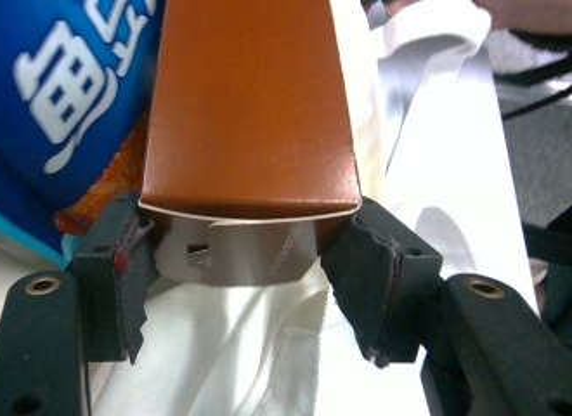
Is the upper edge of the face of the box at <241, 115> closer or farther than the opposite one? farther
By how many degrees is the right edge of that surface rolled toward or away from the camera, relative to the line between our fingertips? 1° away
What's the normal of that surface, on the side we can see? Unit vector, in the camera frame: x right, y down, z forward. x=0.22, y=-0.38, z=-0.90
